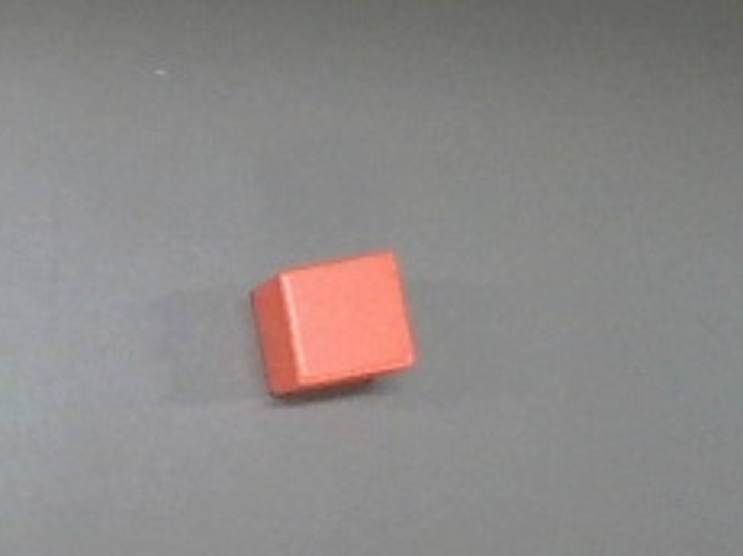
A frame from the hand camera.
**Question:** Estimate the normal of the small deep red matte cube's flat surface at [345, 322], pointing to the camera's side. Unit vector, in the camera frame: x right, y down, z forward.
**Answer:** x=0.29, y=-0.17, z=-0.94

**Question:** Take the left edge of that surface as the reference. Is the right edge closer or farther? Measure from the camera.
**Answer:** farther

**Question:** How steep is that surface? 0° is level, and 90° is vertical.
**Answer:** 1°

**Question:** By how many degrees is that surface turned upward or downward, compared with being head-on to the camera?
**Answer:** 8° upward

